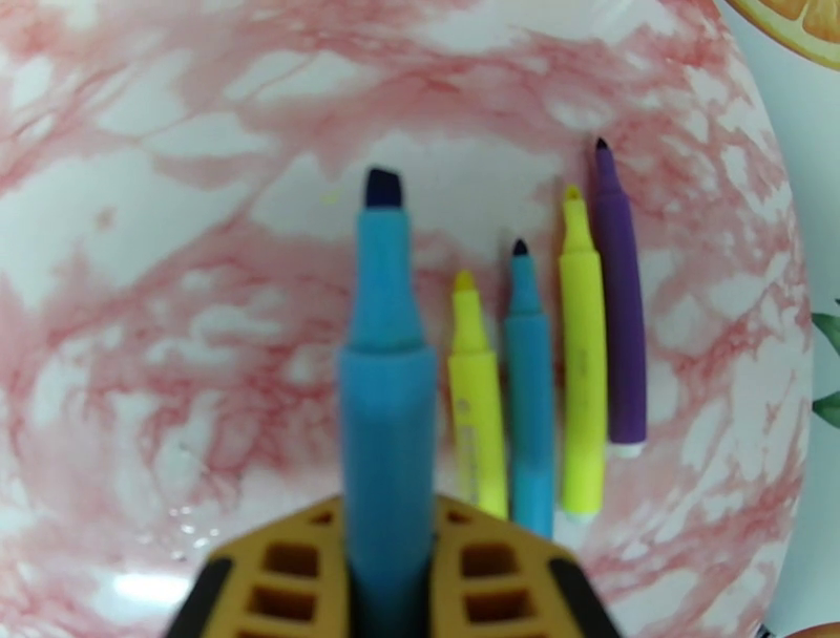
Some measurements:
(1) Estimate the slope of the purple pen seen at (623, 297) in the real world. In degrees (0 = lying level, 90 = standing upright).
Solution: 2°
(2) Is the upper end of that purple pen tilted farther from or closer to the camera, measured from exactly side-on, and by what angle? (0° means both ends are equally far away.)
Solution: farther from the camera by 6°
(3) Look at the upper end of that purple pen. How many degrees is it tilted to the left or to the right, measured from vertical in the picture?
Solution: to the left by 5°
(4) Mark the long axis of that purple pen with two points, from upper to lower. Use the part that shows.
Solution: (598, 139) and (626, 457)
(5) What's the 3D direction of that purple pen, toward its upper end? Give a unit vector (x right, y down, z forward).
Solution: [-0.05, -1.00, 0.07]
